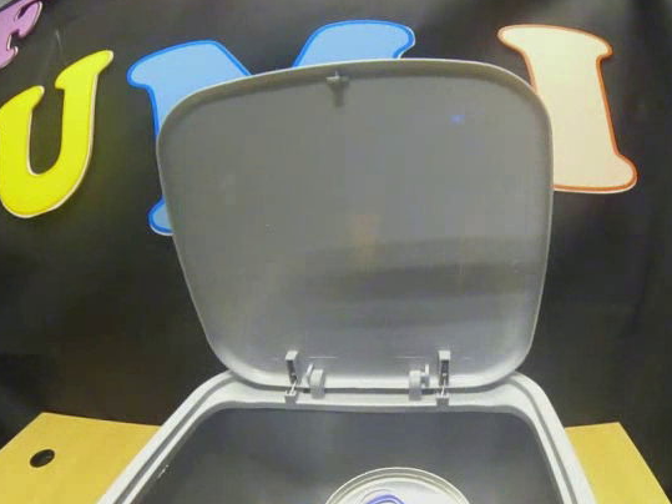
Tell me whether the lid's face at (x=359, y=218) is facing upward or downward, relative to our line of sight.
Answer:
Down.
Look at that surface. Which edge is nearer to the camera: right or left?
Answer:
Right.
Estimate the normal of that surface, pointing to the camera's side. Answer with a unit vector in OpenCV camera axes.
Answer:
x=-0.20, y=0.35, z=-0.91
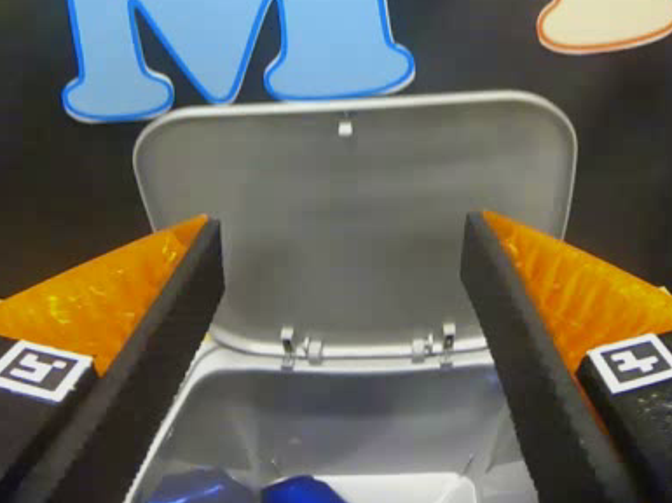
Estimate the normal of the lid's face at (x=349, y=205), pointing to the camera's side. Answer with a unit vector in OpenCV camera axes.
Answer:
x=-0.07, y=0.73, z=-0.68
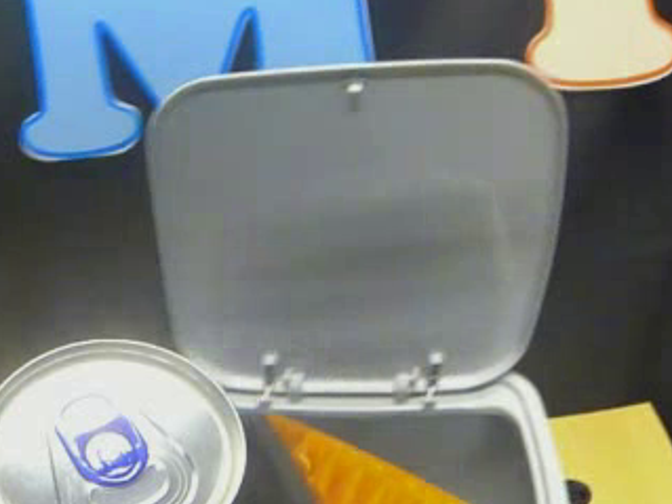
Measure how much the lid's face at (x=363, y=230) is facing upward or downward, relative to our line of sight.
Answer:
32 degrees down.
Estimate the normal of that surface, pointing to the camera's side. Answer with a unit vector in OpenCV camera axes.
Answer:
x=-0.05, y=0.56, z=-0.83
